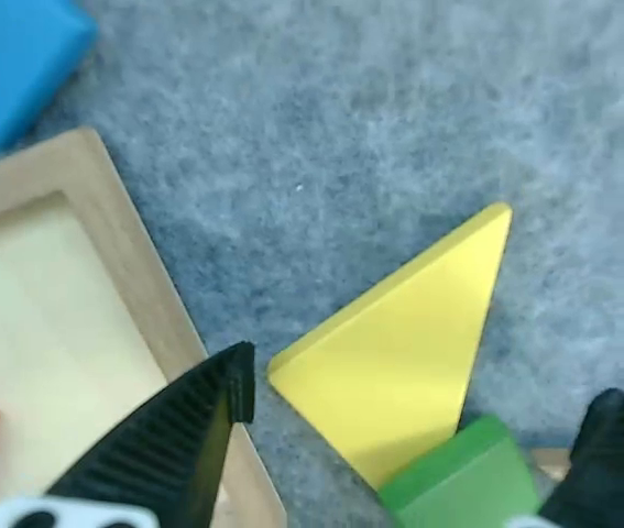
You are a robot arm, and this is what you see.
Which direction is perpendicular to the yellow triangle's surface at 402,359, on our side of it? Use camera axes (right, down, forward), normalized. x=-0.01, y=0.37, z=-0.93
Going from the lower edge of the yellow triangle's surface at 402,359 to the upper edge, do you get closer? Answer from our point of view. yep
